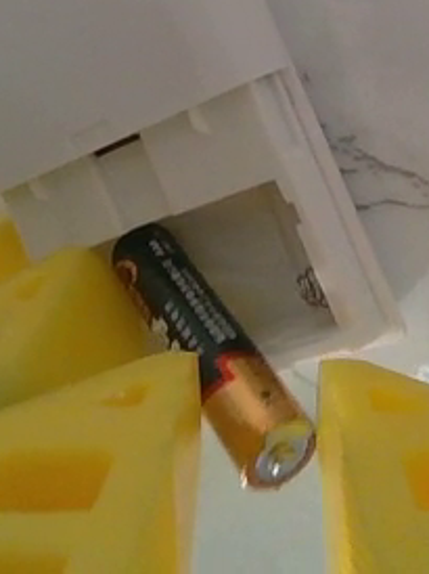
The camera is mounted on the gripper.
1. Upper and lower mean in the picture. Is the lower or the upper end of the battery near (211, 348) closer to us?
Lower
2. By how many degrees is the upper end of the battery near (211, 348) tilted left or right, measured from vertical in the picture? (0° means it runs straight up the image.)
Left by 34°
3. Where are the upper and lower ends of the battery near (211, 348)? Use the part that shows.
(133, 230) and (295, 474)
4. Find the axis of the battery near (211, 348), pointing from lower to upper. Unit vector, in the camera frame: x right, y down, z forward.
(-0.53, -0.73, 0.43)
